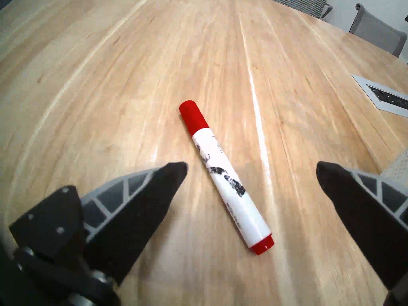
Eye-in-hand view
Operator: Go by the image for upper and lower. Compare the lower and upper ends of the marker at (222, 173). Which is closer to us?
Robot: Lower
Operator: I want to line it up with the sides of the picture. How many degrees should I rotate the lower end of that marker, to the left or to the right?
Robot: Turn it left by 29 degrees
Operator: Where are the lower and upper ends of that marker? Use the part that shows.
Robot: (266, 250) and (185, 101)
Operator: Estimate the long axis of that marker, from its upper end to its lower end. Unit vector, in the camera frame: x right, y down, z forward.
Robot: (0.41, 0.80, -0.44)
